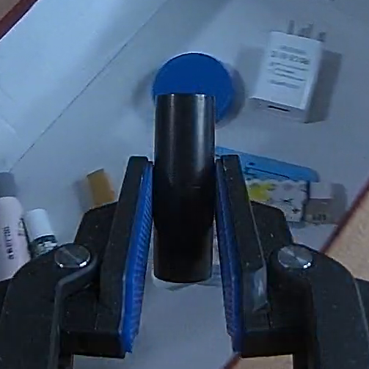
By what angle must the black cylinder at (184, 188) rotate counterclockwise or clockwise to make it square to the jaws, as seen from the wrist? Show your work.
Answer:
Ends: upper (184, 94); lower (183, 282)
Axis, lower to upper (right, down, forward): (0.00, -0.99, -0.13)
Fingers: (-0.01, -0.52, 0.86)
Result: 0 deg
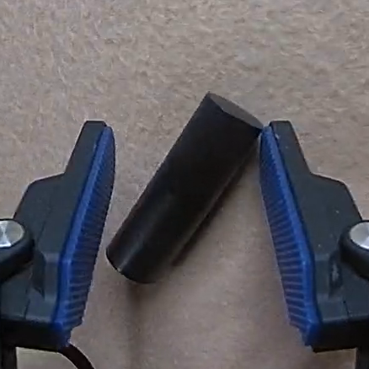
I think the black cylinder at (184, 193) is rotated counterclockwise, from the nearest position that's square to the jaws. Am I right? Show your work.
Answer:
Ends: upper (239, 107); lower (126, 276)
Axis, lower to upper (right, down, forward): (0.52, -0.80, -0.29)
Fingers: (0.00, -0.57, 0.82)
Result: No
